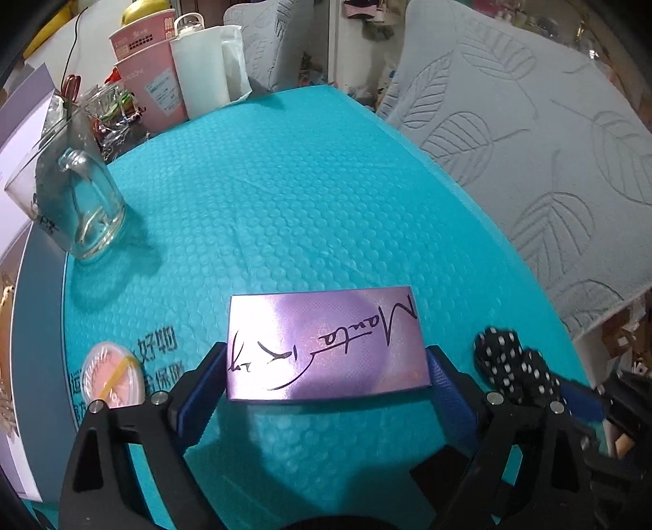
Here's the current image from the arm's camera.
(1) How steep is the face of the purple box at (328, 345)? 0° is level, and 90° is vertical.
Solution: 1°.
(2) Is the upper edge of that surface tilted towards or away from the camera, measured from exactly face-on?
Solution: Away.
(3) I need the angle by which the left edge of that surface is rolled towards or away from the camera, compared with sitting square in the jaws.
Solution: 0°.
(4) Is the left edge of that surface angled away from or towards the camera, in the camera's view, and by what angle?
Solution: Towards by 2°.
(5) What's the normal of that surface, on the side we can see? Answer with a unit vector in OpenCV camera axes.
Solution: x=0.02, y=-0.51, z=-0.86
